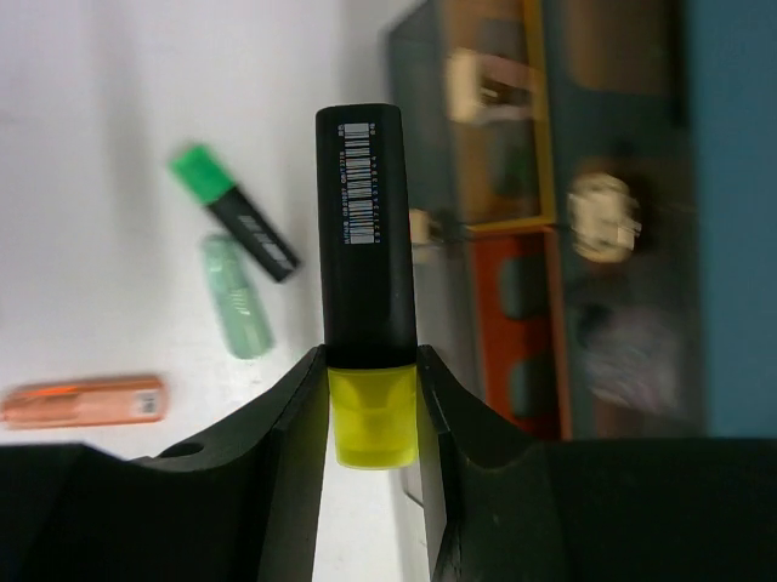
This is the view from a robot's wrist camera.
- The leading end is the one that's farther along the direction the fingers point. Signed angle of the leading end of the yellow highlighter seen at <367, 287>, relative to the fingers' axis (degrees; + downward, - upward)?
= -38
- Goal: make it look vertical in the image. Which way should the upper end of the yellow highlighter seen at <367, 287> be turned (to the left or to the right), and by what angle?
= Turn it to the right by 4 deg
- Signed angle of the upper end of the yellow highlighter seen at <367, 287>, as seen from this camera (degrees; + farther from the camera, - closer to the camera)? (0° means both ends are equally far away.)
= 3
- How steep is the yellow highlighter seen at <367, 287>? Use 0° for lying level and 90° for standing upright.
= 6 deg
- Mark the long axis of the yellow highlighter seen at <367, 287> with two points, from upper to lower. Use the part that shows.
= <355, 104> and <379, 468>
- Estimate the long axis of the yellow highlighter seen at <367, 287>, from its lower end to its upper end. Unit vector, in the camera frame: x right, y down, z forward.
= (-0.07, -1.00, 0.04)
